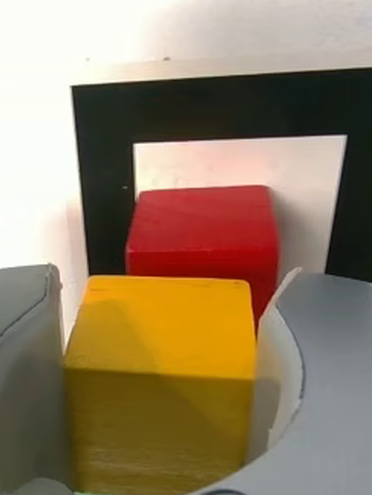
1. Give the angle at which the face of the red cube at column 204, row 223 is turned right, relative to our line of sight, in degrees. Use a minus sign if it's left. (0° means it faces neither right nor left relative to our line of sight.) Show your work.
Normal (right, down, forward): (-0.02, -0.88, -0.47)
Result: -1
